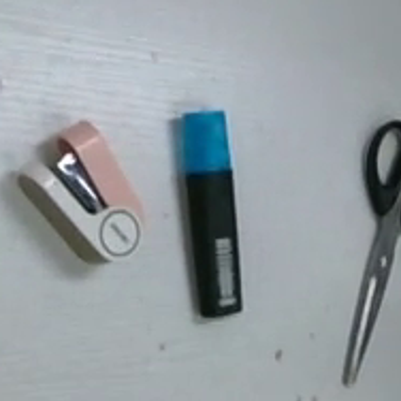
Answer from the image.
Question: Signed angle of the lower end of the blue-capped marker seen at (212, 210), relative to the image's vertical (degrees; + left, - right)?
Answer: -6

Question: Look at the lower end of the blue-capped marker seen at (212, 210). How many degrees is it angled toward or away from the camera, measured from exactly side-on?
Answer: 2° away

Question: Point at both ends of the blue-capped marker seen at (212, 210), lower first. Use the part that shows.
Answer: (223, 316) and (202, 111)

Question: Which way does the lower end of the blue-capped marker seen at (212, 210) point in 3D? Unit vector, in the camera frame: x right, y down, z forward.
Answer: (0.11, 0.99, 0.01)

